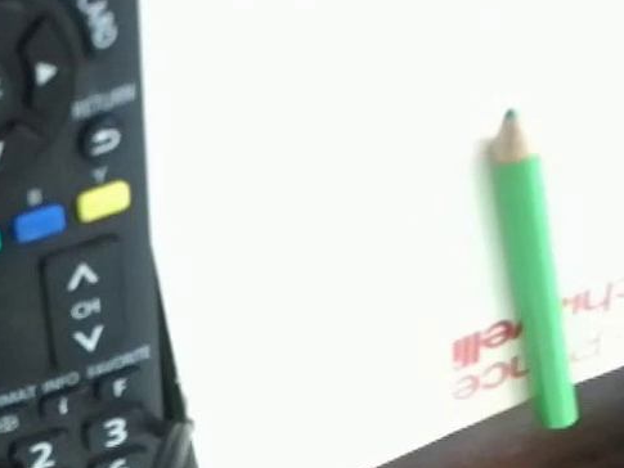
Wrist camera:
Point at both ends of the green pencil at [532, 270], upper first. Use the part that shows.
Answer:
[505, 111] and [559, 428]
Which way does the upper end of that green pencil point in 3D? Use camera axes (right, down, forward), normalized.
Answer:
(-0.25, -0.78, -0.57)
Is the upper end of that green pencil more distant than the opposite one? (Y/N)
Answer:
N
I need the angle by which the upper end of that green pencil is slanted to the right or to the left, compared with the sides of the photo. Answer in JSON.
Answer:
{"direction": "left", "degrees": 10}
